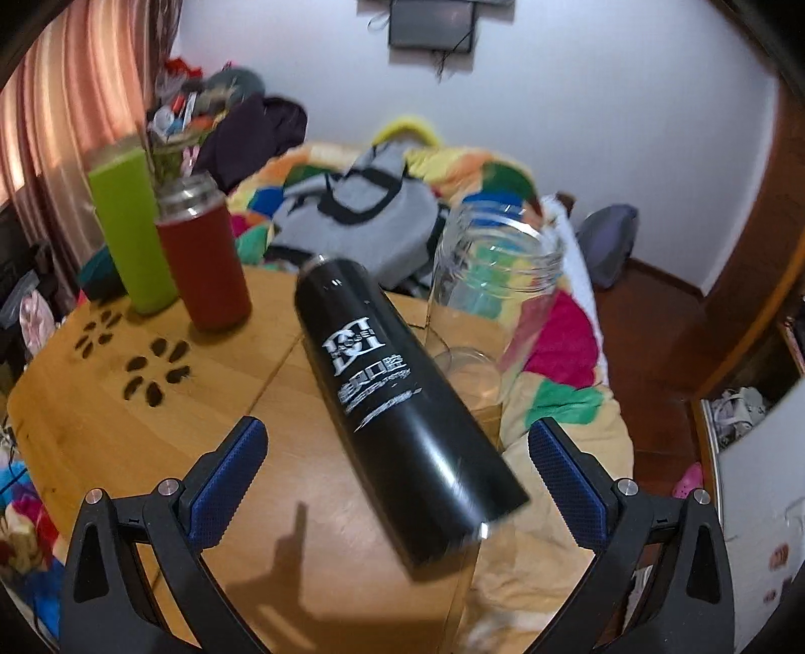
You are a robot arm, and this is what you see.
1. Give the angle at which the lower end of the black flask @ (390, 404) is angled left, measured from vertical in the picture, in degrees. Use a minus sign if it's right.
-28
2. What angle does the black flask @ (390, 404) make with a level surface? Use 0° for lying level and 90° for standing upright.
5 deg
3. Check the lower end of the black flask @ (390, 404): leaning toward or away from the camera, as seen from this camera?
toward the camera
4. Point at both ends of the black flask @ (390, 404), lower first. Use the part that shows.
(471, 545) and (315, 257)
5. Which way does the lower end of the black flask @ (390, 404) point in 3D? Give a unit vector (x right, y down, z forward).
[0.45, 0.69, -0.56]
